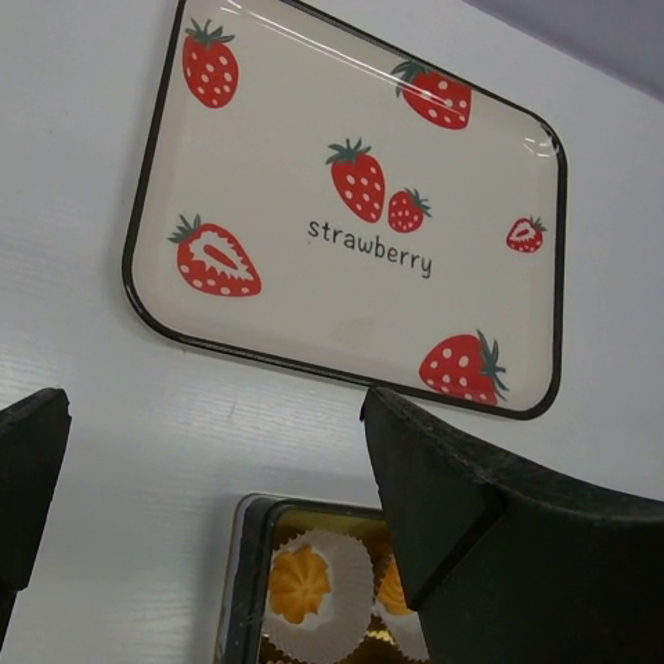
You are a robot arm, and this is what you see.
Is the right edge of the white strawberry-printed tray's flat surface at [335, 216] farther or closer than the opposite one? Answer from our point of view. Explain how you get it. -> Normal (right, down, forward): (0.51, -0.15, -0.85)
Result: Farther.
